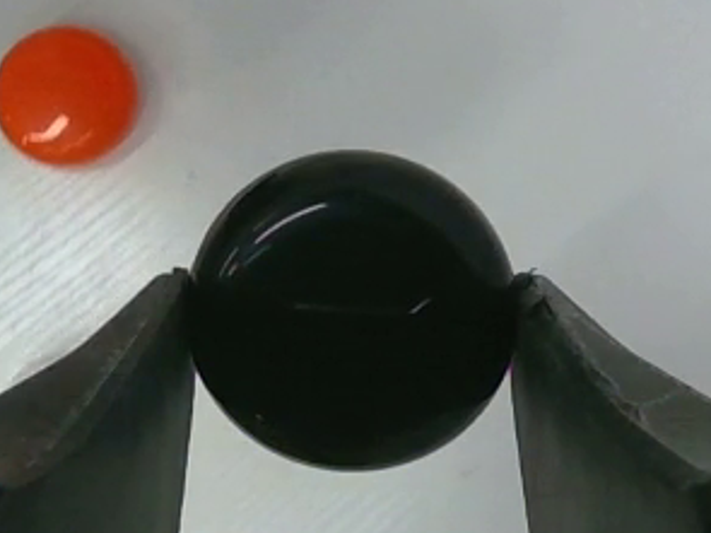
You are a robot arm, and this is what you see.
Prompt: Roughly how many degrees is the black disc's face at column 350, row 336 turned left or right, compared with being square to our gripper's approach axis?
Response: left by 2 degrees

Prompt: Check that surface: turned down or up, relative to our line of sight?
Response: down

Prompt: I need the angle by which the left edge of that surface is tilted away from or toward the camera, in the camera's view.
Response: away by 2 degrees

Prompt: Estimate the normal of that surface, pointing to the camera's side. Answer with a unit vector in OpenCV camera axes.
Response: (-0.03, 0.31, -0.95)

